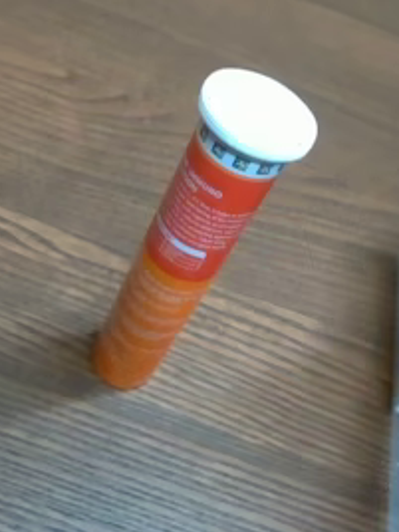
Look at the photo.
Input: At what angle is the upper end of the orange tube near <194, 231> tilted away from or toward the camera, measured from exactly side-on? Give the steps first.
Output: Ends: upper <275, 81>; lower <110, 384>
Axis, lower to upper (right, down, forward): [0.35, -0.58, -0.74]
Result: Toward by 49 deg
